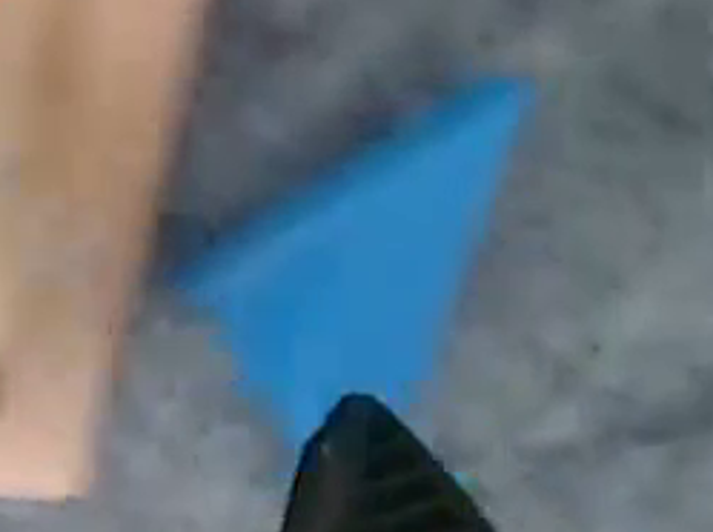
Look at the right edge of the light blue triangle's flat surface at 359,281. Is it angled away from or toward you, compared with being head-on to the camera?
away from me
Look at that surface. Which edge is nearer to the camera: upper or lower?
the upper edge
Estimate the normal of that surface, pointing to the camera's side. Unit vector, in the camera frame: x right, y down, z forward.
x=0.33, y=0.44, z=-0.83
